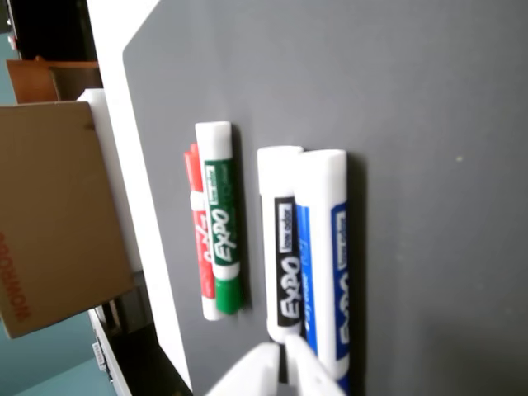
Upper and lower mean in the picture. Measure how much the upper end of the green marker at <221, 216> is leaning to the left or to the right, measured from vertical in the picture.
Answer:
to the left by 6 degrees
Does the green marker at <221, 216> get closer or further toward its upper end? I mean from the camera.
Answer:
closer
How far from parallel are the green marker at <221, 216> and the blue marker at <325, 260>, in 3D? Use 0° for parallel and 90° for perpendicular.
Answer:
5 degrees
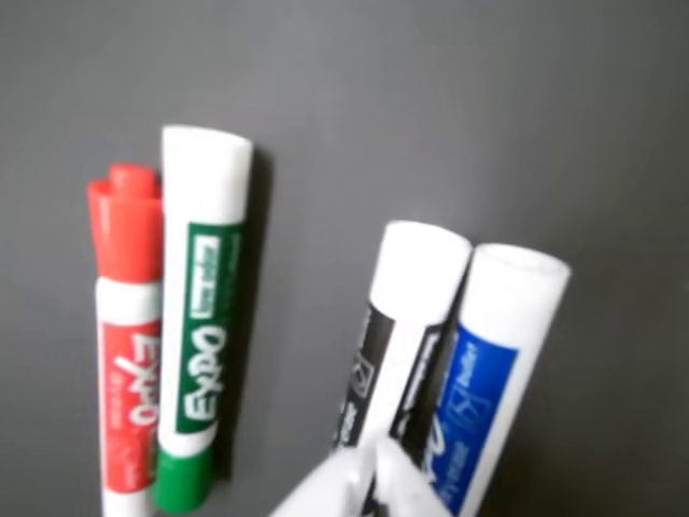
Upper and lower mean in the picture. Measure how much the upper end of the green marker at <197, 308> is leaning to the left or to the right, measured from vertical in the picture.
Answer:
to the right by 4 degrees
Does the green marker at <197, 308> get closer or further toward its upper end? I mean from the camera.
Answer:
closer
